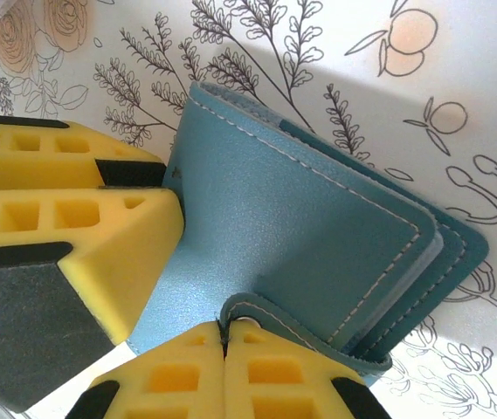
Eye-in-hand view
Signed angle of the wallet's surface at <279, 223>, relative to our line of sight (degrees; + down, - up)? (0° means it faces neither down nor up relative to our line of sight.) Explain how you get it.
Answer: Normal (right, down, forward): (-0.47, 0.26, -0.84)
Result: 19
